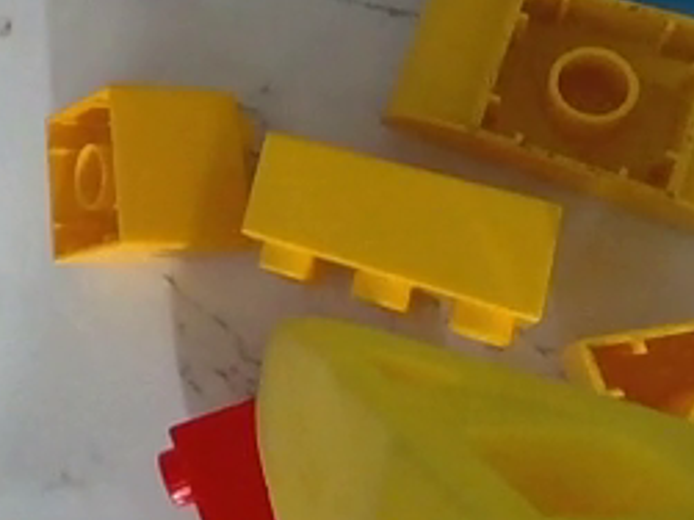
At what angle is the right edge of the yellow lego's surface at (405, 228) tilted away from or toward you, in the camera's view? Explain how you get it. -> Normal (right, down, forward): x=-0.06, y=-0.07, z=-1.00
Result: Toward me by 1°.
